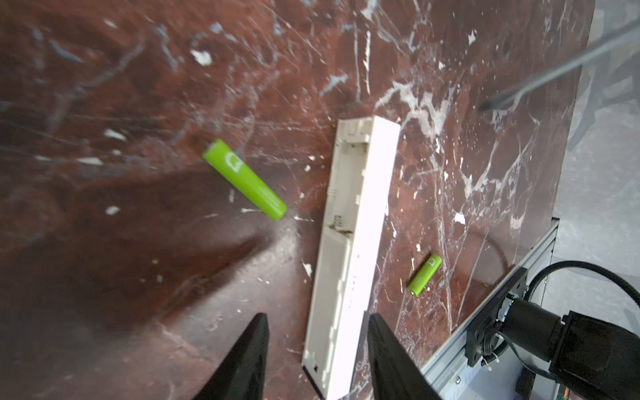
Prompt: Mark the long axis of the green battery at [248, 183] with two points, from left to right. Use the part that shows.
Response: [210, 146] and [282, 216]

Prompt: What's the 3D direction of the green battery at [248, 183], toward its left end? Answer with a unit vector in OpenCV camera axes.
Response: (-0.56, -0.63, -0.54)

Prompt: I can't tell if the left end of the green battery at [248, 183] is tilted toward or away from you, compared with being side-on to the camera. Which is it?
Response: Toward.

